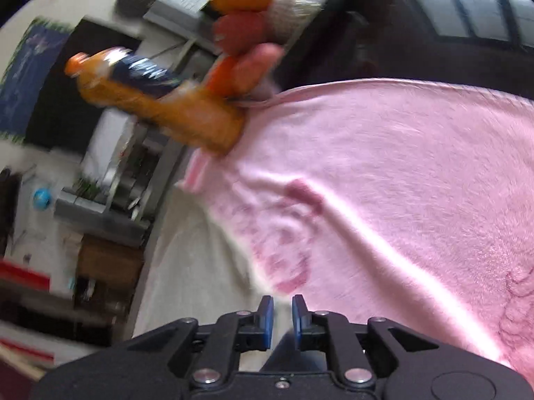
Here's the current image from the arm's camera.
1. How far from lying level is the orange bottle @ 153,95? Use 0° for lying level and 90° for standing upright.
89 degrees
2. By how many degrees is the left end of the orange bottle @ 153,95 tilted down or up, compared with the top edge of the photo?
26 degrees up
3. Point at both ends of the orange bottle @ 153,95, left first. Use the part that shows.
69,57 and 237,140
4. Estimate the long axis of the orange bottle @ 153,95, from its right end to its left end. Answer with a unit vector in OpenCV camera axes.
[-0.74, -0.38, -0.55]
